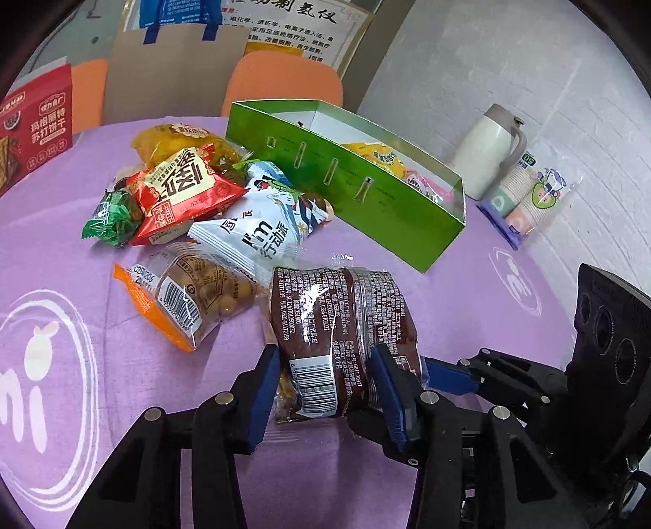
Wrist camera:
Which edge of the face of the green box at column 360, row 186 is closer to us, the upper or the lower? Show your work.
Normal (right, down, forward): [-0.47, 0.54, -0.70]
Result: The upper edge.
